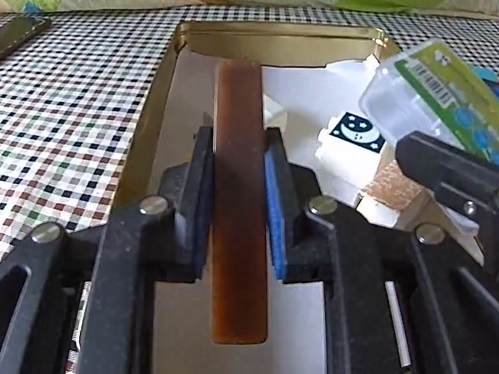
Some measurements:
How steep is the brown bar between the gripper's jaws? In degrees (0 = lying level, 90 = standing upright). 32 deg.
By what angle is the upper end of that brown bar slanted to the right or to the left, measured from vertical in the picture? To the right by 1 deg.
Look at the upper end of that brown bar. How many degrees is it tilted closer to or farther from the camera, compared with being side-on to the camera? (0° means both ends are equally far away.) Farther from the camera by 7 deg.
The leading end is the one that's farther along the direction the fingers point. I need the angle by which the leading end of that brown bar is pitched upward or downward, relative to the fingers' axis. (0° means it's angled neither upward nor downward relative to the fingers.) Upward by 43 deg.
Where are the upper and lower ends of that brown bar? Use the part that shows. (241, 60) and (235, 344)
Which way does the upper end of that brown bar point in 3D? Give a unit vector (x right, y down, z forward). x=0.01, y=-0.99, z=0.16
